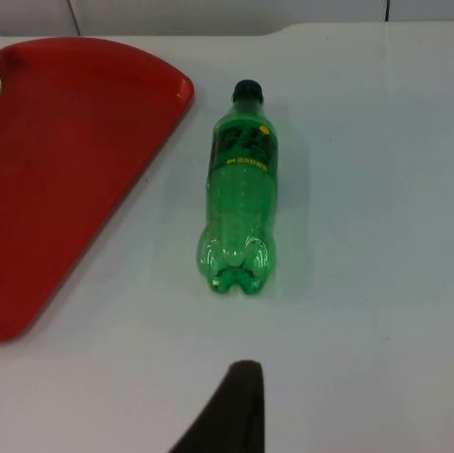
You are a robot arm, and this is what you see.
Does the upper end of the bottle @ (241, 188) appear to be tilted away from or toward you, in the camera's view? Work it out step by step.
Ends: upper (249, 80); lower (233, 292)
Axis, lower to upper (right, down, forward): [0.07, -0.82, 0.57]
Result: Away
